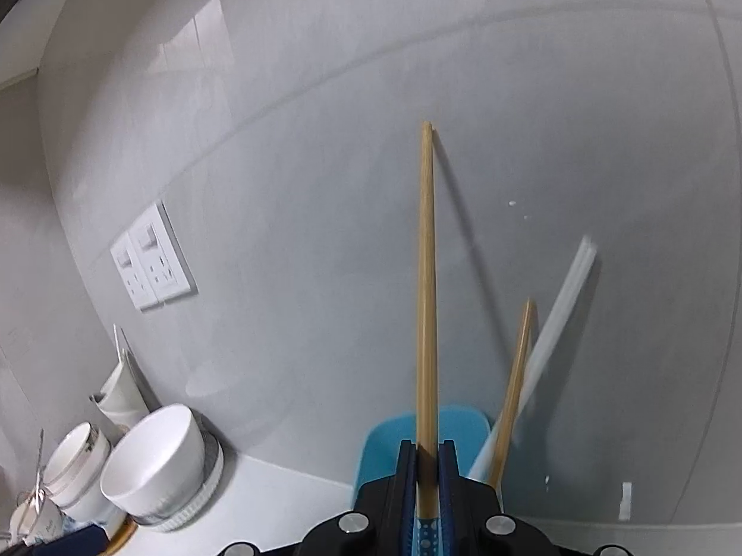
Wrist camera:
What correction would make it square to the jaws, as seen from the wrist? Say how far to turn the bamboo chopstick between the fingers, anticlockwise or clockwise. 0 deg
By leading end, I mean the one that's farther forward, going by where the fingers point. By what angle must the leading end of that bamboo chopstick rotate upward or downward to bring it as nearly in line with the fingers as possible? turn it 67 deg downward
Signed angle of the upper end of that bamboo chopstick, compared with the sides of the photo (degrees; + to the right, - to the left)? 0
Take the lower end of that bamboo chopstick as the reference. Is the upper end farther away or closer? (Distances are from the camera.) farther away
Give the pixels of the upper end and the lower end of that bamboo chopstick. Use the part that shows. 426,121 and 428,518
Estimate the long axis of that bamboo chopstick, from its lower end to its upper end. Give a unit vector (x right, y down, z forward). (0.04, -0.93, 0.37)
